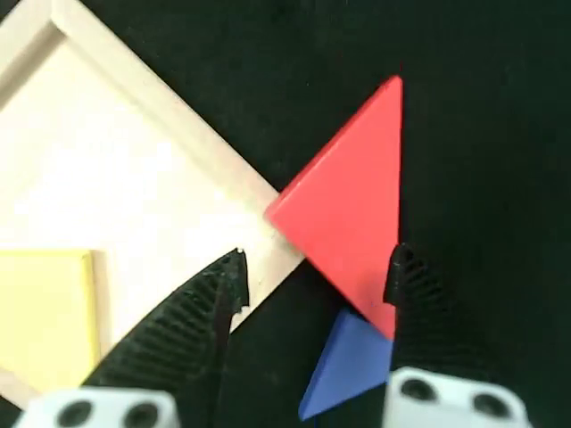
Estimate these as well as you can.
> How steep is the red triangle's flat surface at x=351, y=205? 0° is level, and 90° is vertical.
6°
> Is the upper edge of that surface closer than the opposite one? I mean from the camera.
yes
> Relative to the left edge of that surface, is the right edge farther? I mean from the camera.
yes
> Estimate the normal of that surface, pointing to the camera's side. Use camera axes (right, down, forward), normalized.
(0.28, 0.18, -0.94)
